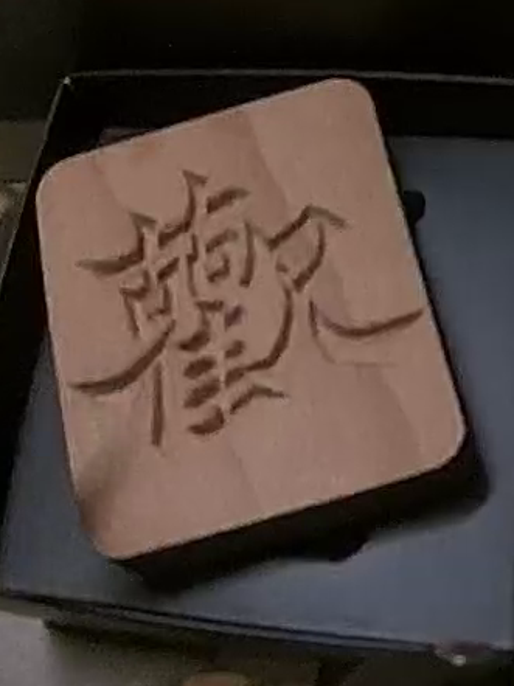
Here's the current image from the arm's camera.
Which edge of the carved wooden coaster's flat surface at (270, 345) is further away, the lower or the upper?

Upper.

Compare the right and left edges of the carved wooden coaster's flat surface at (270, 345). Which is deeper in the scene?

Left.

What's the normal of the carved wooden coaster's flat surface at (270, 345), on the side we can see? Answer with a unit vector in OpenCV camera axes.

x=-0.25, y=-0.36, z=-0.90

